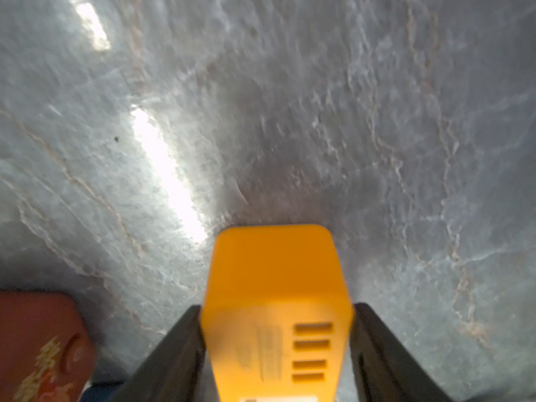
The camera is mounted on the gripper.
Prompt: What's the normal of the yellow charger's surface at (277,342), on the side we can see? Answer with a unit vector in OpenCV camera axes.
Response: [0.03, 0.53, -0.85]

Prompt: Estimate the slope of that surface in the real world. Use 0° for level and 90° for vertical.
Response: 4°

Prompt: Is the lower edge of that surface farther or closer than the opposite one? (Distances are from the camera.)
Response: farther

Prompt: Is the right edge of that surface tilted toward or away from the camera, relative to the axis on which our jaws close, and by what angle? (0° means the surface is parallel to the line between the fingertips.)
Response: away by 2°

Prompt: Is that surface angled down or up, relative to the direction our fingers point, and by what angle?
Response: 0°

